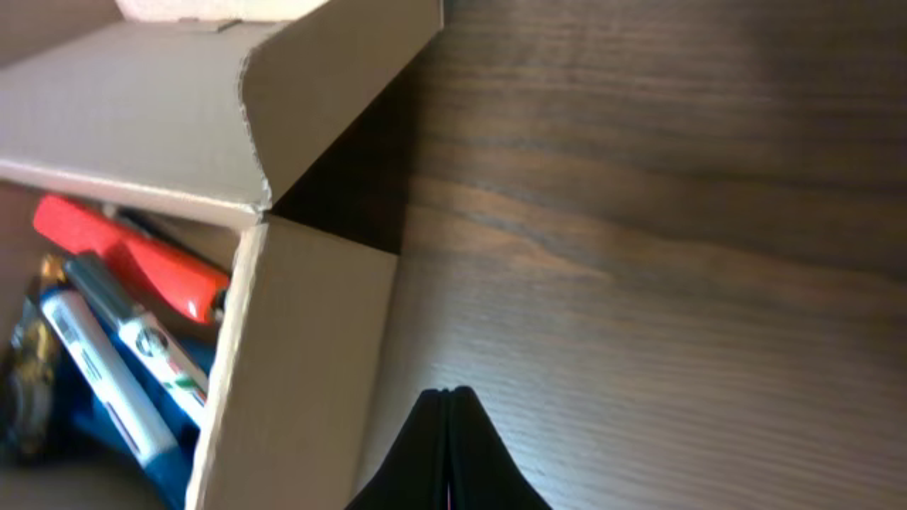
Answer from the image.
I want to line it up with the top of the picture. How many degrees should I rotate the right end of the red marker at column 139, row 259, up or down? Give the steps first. Ends: right column 224, row 302; left column 35, row 207
Result: Turn it 27° up.
